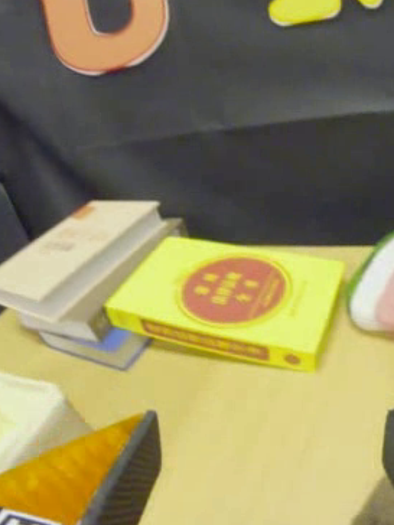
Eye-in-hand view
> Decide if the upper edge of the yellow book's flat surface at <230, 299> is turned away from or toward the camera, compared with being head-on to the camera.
Away from the camera.
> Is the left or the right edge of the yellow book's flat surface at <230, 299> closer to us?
The right edge.
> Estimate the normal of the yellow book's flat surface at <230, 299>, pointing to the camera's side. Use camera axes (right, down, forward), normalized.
[-0.16, -0.77, -0.62]
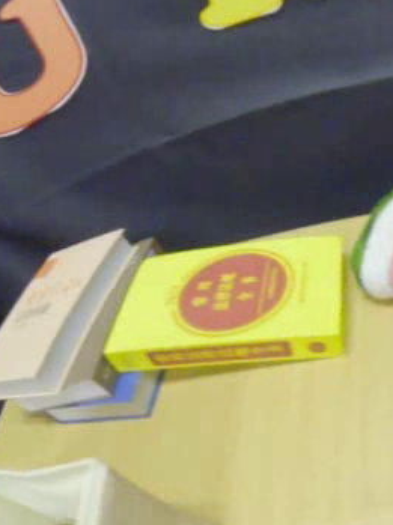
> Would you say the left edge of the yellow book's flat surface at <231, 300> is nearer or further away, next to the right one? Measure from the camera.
Further away.
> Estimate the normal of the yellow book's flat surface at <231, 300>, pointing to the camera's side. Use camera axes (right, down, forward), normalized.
[-0.32, -0.75, -0.58]
